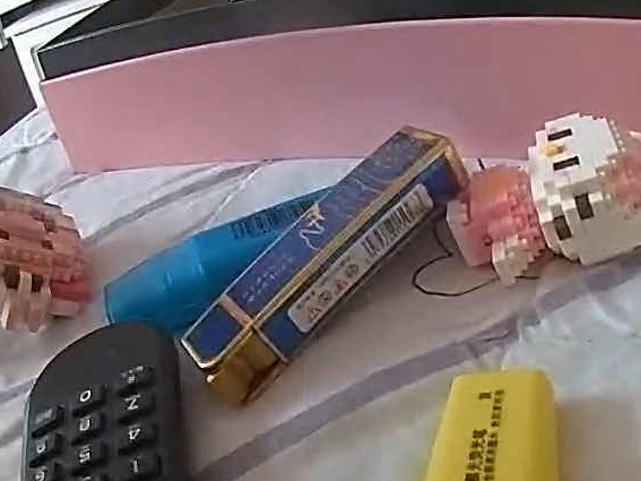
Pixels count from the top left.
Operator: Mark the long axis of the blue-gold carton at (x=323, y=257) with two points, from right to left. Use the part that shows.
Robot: (x=451, y=142) and (x=205, y=380)
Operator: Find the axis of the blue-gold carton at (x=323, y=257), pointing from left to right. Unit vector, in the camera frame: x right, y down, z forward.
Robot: (0.73, -0.66, 0.18)
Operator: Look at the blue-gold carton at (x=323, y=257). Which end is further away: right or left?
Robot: right
